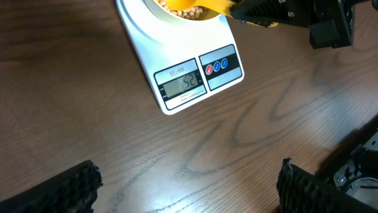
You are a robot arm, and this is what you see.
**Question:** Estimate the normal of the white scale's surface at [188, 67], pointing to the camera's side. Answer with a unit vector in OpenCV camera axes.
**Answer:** [0.41, 0.05, -0.91]

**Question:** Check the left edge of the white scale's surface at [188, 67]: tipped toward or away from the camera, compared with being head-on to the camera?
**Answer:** Toward.

